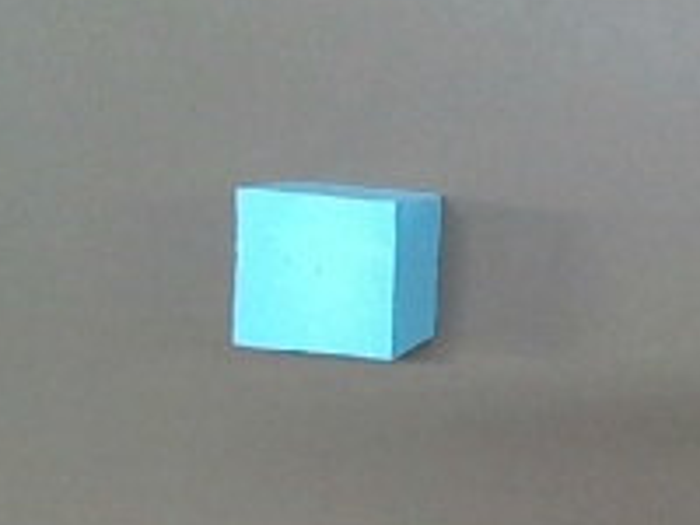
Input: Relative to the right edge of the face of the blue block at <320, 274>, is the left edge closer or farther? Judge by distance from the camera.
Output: farther
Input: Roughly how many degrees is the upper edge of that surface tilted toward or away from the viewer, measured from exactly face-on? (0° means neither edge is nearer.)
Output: 7 degrees toward the viewer
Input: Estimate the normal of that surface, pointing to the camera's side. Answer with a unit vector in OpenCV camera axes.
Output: (-0.32, 0.11, -0.94)
